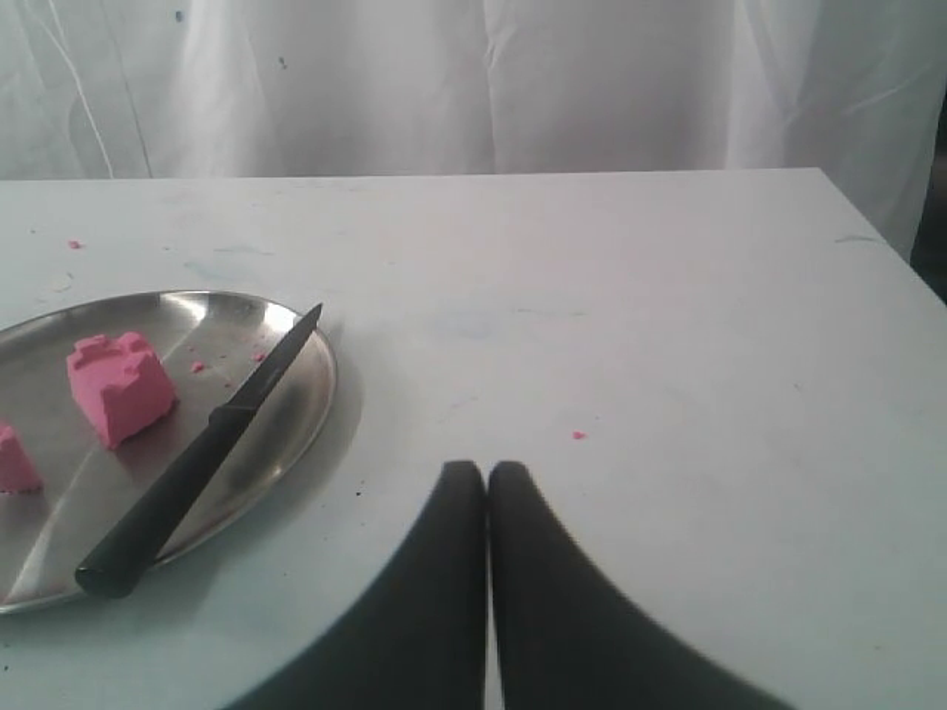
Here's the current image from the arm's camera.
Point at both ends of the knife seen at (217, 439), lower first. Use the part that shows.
(94, 596) and (321, 305)

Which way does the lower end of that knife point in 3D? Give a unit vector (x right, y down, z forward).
(-0.16, 0.50, -0.85)

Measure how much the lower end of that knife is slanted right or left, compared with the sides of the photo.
38° left

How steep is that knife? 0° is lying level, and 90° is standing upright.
5°

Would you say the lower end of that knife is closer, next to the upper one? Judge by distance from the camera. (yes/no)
Yes

